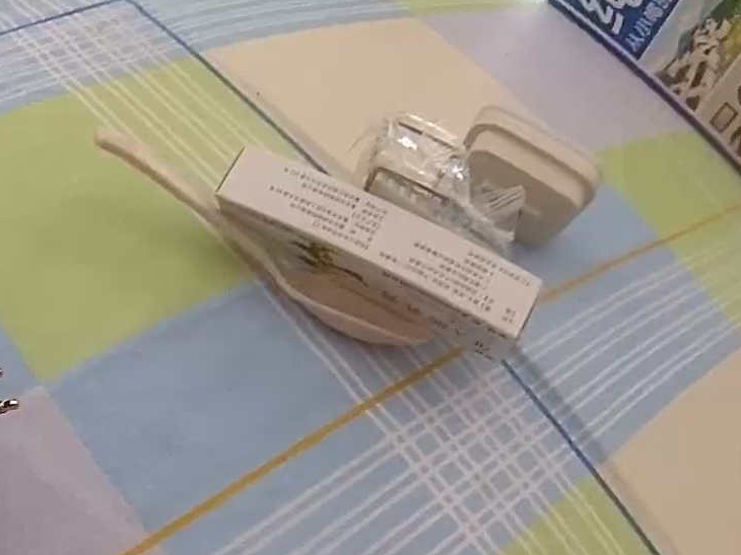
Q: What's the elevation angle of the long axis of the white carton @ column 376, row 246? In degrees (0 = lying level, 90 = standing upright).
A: 5°
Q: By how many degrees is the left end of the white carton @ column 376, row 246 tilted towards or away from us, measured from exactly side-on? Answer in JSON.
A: {"direction": "away", "degrees": 8}
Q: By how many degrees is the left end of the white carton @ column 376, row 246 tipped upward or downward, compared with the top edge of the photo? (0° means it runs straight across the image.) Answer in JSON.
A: {"direction": "up", "degrees": 27}
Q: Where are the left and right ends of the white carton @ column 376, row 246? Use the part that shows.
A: column 224, row 174 and column 522, row 329
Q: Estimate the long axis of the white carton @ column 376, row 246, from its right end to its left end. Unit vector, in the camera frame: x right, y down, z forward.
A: x=-0.88, y=-0.47, z=0.11
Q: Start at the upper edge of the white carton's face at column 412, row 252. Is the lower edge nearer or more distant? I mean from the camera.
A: nearer
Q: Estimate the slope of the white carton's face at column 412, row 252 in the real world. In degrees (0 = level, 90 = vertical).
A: 27°
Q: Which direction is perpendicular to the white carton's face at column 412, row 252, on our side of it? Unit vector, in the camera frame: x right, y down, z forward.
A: x=0.04, y=-0.34, z=-0.94
